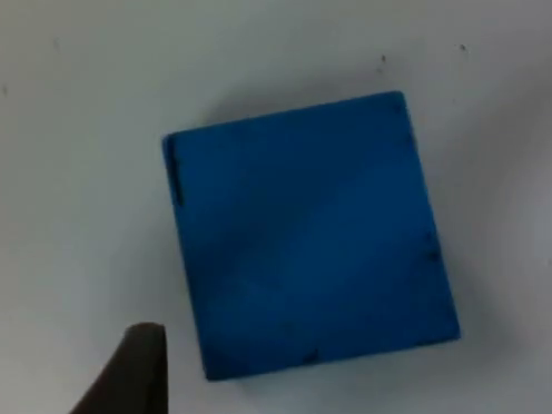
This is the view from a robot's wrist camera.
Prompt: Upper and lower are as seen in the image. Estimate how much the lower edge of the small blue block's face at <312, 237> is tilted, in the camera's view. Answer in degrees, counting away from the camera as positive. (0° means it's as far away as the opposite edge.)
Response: -4

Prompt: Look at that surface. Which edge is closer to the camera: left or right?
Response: the left edge

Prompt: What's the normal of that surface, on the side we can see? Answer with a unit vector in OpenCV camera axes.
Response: [0.10, -0.11, -0.99]

